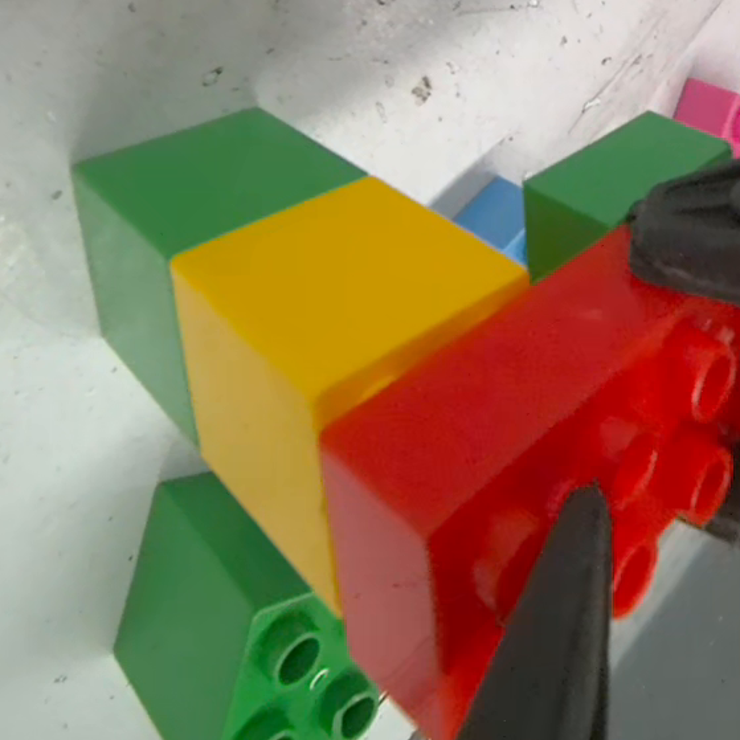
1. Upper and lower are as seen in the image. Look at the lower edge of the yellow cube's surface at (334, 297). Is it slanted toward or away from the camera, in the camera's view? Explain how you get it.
Normal (right, down, forward): x=-0.11, y=-0.75, z=-0.65
Result: Toward the camera.
